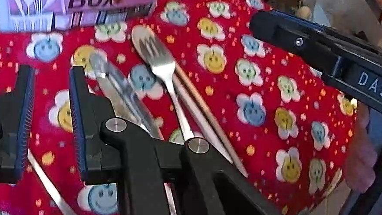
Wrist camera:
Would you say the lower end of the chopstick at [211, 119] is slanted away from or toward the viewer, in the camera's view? Toward the viewer.
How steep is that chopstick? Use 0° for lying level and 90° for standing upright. 1°.
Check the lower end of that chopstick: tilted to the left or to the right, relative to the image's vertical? To the right.
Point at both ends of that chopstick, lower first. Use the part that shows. [245, 177] and [173, 63]
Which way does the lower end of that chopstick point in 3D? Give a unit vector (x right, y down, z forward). [0.54, 0.80, -0.25]
